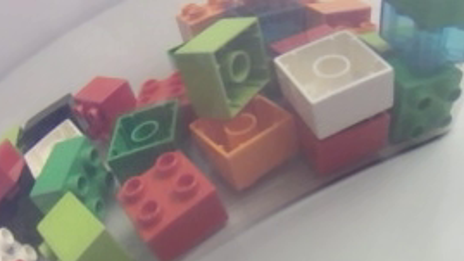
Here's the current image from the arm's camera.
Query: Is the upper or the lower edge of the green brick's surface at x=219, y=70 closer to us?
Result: The upper edge.
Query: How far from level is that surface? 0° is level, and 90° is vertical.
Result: 84 degrees.
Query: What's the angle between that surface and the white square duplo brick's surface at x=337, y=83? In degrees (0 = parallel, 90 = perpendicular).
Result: 2 degrees.
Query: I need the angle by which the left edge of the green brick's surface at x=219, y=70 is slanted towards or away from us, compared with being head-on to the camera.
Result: 25 degrees towards us.
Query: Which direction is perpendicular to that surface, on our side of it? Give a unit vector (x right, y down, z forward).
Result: [0.41, 0.57, -0.71]
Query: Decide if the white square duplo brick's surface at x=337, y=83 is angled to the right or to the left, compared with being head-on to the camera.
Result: To the right.
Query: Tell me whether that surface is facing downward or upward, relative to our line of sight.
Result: Downward.
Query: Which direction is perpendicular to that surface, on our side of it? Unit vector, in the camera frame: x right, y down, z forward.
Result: [0.38, 0.56, -0.74]
